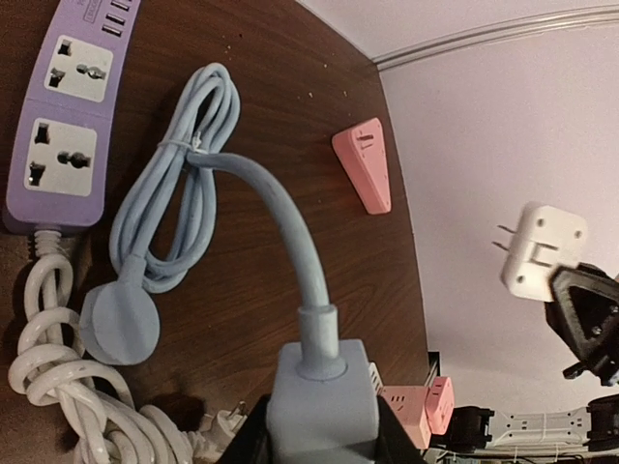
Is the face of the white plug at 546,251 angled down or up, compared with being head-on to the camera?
Down.
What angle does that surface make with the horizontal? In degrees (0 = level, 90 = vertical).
67°.
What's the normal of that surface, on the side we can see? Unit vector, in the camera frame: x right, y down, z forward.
x=-0.12, y=0.25, z=-0.96
